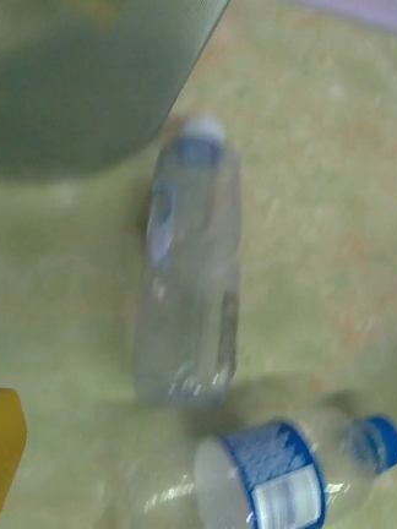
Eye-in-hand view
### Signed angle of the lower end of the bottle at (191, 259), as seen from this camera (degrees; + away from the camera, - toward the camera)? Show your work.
Ends: lower (182, 407); upper (200, 116)
Axis, upper to lower (right, down, forward): x=-0.04, y=0.86, z=-0.50
Result: -34

